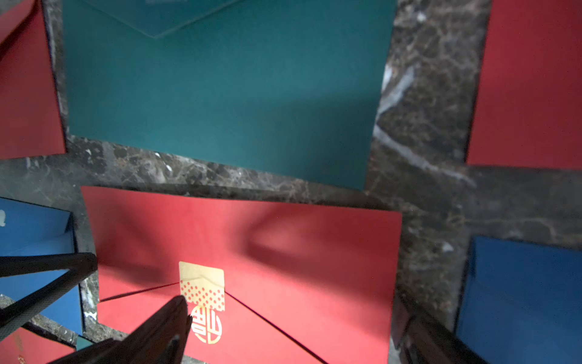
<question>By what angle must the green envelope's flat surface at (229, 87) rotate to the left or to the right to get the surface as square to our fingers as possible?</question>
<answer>turn it to the right by 19°</answer>
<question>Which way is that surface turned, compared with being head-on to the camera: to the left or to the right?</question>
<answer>to the left</answer>
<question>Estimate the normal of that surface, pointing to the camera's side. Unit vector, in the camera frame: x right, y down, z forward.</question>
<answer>x=-0.31, y=0.12, z=-0.94</answer>
